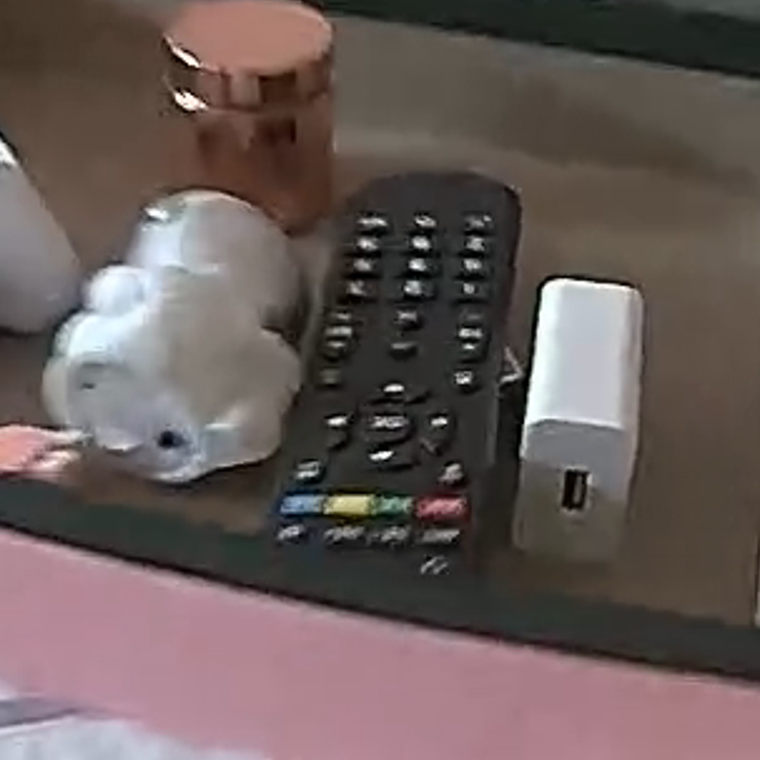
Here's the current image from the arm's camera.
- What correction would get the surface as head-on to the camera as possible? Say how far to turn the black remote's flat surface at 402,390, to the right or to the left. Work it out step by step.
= Normal (right, down, forward): [-0.05, -0.76, -0.64]
Result: turn it right by 4 degrees
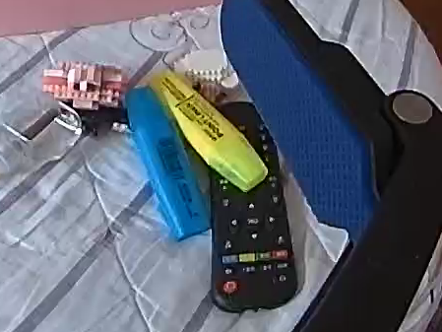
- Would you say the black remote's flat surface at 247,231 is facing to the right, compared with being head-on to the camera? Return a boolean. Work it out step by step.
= Normal (right, down, forward): [0.18, -0.58, -0.79]
Result: true
